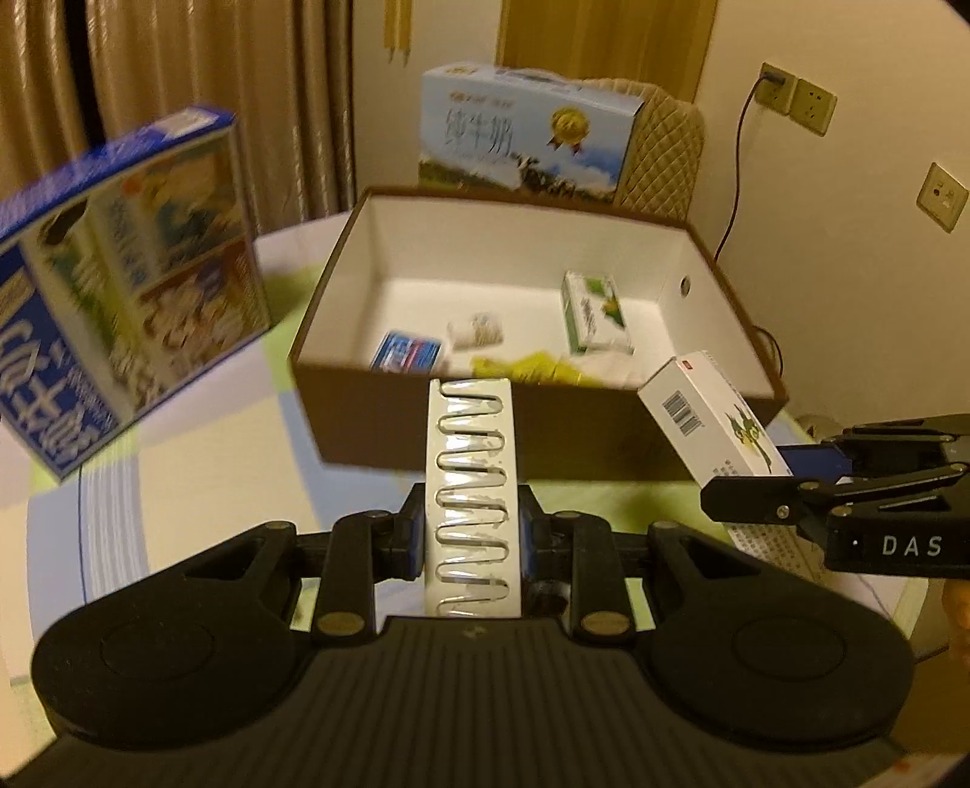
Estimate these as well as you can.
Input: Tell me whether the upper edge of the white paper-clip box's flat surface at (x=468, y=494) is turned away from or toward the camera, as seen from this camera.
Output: Away.
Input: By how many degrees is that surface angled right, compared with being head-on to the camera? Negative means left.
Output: 0
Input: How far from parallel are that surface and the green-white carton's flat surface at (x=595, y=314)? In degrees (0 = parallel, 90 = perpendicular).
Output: 14 degrees.
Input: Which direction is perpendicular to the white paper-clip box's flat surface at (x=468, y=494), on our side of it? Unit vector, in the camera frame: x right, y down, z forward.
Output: (0.04, -0.42, -0.91)
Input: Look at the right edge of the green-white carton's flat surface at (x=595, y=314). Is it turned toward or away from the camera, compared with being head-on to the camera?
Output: Away.
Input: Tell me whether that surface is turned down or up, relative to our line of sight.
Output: Up.
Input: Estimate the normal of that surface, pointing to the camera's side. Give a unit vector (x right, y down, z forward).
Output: (0.10, -0.62, -0.78)
